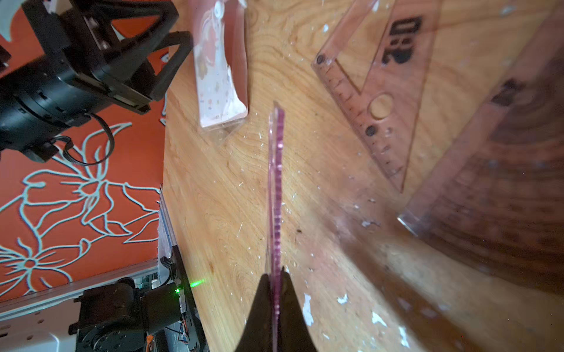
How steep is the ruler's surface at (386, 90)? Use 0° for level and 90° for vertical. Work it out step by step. Normal (right, down, forward): x=-0.76, y=0.06, z=-0.64
Up: x=-0.76, y=0.05, z=-0.65
Result: 0°
